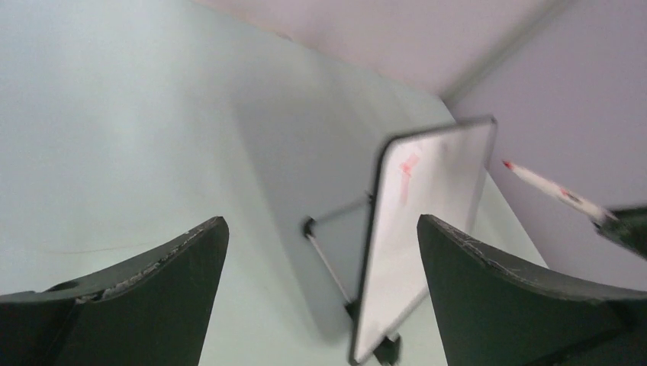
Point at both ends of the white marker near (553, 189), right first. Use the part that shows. (614, 221) and (502, 162)
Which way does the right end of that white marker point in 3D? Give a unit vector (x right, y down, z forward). (0.80, 0.52, -0.30)
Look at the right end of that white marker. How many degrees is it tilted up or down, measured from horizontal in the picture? down by 28 degrees
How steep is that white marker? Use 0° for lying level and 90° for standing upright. 21 degrees
